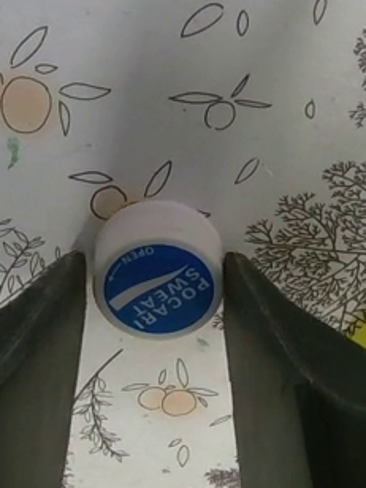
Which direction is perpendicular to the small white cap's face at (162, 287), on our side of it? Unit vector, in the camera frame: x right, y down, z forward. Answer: (0.05, 0.56, -0.83)
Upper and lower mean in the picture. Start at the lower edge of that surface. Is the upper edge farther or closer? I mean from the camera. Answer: Closer
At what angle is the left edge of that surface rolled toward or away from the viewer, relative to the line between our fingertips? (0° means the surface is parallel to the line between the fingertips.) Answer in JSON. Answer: {"direction": "toward", "degrees": 1}
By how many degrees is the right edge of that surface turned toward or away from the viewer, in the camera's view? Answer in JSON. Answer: {"direction": "away", "degrees": 1}
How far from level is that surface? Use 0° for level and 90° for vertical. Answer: 1°
